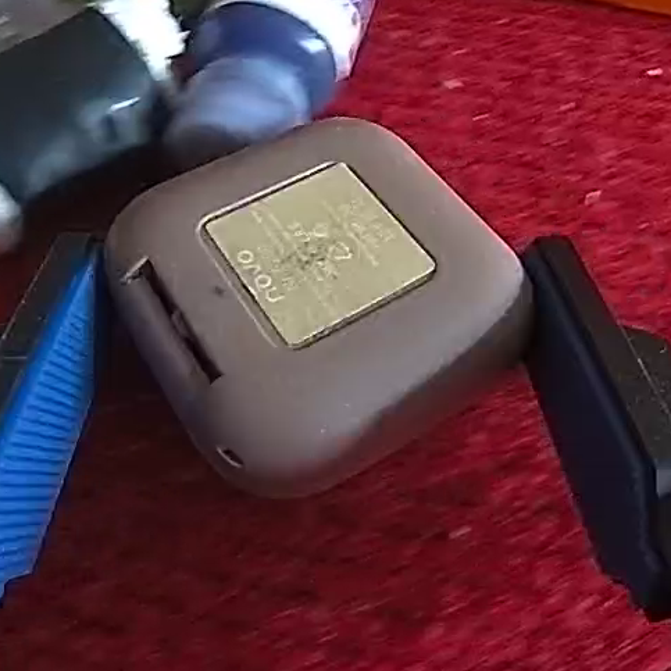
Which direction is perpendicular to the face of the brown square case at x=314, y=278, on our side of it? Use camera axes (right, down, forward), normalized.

(0.01, -0.52, -0.85)

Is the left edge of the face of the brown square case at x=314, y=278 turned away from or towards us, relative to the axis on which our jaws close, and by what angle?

Away by 1°.

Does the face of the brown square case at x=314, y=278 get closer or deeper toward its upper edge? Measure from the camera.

Deeper.

